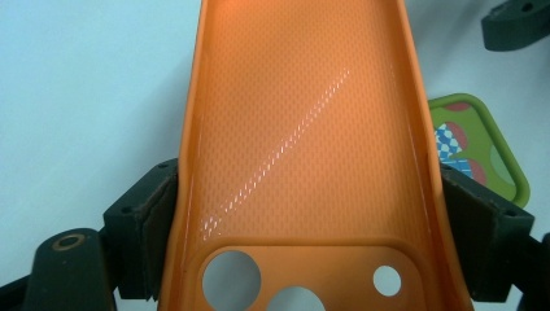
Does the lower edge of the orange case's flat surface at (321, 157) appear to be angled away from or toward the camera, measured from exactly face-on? Toward
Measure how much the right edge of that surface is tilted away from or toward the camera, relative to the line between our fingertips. 0°
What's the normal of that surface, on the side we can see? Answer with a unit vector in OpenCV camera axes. (0.00, -0.35, -0.94)
